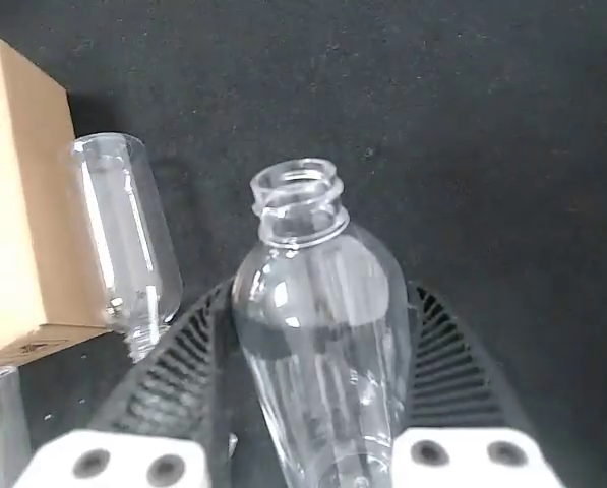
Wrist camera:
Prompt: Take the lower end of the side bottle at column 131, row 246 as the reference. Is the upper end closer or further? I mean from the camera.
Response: Further.

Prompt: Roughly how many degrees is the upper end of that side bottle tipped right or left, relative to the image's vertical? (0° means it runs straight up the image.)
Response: Left by 13°.

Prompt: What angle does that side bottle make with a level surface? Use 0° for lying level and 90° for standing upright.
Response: 4°.

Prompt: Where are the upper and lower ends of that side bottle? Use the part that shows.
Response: column 104, row 132 and column 156, row 355

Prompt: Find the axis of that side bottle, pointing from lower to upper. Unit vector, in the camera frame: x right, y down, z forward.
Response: [-0.29, -0.94, 0.19]

